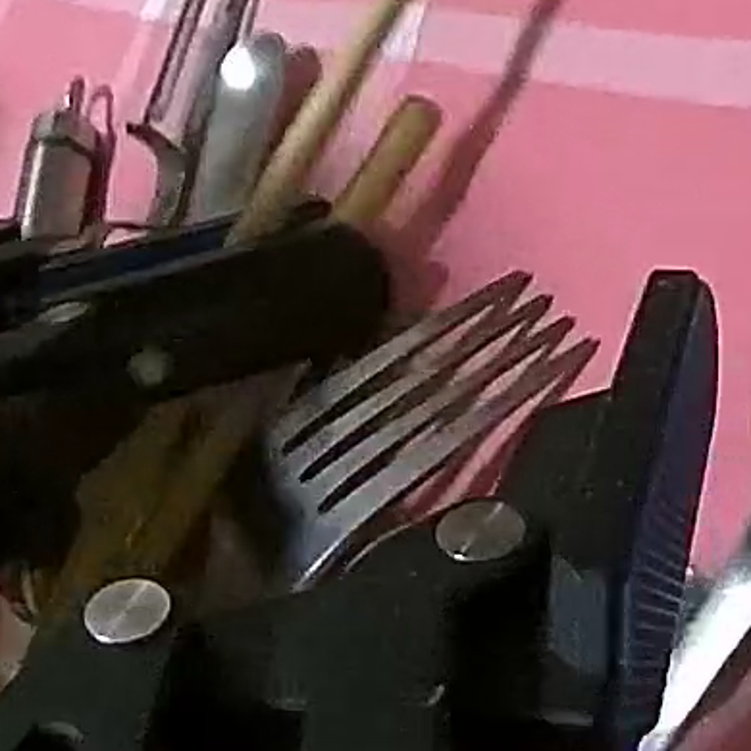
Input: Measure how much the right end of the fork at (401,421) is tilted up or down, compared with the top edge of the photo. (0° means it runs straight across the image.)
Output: Up by 38 degrees.
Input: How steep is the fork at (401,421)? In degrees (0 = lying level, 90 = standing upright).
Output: 4 degrees.
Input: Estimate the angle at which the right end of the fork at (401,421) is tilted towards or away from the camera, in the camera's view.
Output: Towards by 30 degrees.
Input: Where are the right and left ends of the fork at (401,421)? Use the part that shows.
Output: (558,297) and (246,543)
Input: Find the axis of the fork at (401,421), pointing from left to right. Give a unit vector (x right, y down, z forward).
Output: (0.68, -0.56, -0.48)
